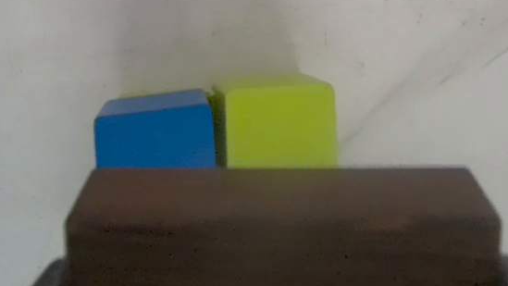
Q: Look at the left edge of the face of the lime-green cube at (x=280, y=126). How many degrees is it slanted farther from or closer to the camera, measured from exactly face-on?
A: Closer to the camera by 11°
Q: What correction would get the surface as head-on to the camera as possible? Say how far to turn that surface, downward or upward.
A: Turn it upward by 8°
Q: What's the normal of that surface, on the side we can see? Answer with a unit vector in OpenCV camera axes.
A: [0.15, 0.15, -0.98]
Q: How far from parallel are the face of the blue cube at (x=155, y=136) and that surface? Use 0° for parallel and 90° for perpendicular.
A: 1°
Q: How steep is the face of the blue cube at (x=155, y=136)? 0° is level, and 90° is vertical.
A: 2°
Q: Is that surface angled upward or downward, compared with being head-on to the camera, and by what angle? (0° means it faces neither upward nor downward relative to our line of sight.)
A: Downward by 8°
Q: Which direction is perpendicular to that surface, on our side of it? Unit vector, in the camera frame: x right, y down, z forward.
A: [0.13, 0.15, -0.98]
